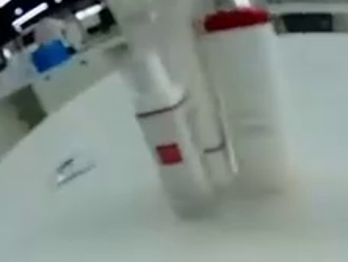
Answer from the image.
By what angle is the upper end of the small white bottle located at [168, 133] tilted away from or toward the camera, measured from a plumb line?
6° away
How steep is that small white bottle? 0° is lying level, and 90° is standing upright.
84°
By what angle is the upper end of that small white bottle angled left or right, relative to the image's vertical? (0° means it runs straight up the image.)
18° left
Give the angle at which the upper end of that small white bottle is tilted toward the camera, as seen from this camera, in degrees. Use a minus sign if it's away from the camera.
17
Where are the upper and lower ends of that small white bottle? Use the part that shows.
[141, 51] and [195, 218]
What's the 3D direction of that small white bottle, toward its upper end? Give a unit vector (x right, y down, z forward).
x=-0.28, y=-0.92, z=-0.27
